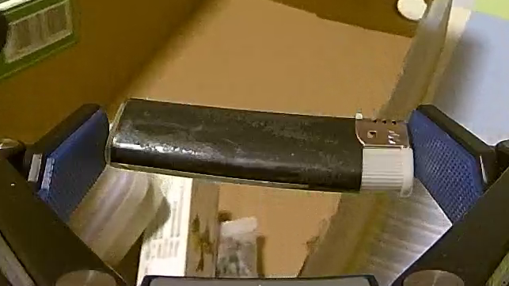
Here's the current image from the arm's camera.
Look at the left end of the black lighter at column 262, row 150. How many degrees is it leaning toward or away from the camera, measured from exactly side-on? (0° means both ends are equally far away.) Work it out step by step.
Ends: left column 109, row 131; right column 415, row 161
Axis, right to left (right, down, forward): (-0.99, -0.10, 0.04)
Result: Away from the camera by 2 degrees.
